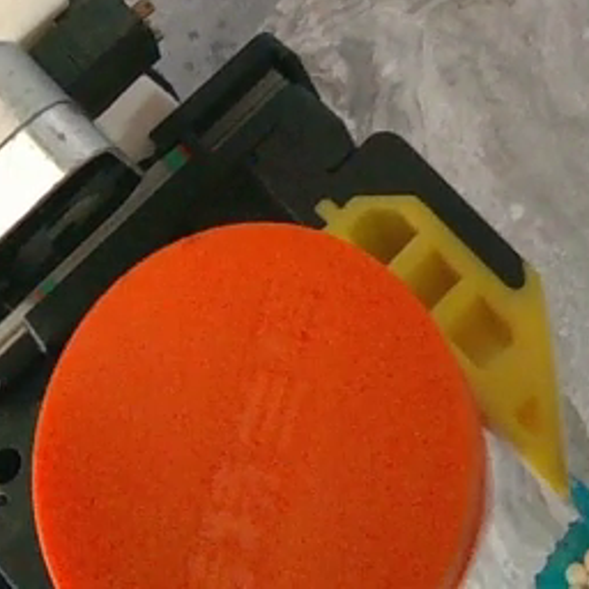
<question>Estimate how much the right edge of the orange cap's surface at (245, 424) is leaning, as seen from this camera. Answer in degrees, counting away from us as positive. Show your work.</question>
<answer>Normal (right, down, forward): [-0.12, -0.17, -0.98]
Result: -9</answer>
